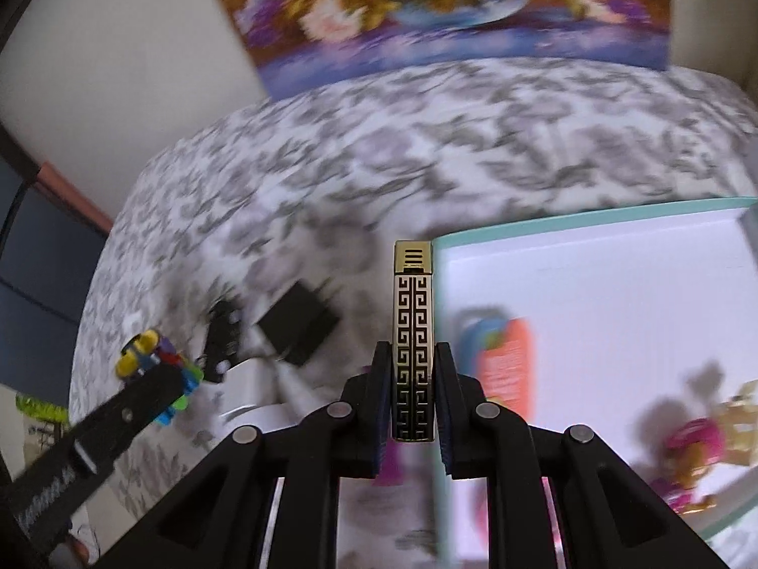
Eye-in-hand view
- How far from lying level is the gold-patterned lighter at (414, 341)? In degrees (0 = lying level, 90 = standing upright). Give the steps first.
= Ends: upper (416, 241); lower (411, 441)
Axis, lower to upper (right, down, forward): x=0.06, y=-0.95, z=0.31
Up: x=-0.35, y=-0.36, z=-0.86
Result: 3°
